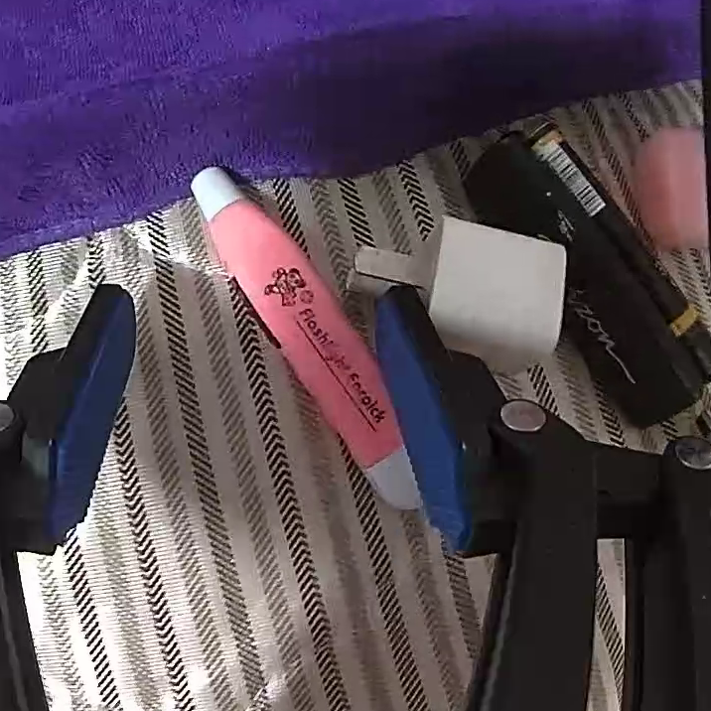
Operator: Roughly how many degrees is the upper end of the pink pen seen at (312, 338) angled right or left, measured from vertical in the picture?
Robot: 33 deg left.
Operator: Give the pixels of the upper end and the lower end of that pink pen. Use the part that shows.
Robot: (205, 169) and (423, 504)
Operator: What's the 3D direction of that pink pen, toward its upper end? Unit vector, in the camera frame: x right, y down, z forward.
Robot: [-0.55, -0.84, 0.02]
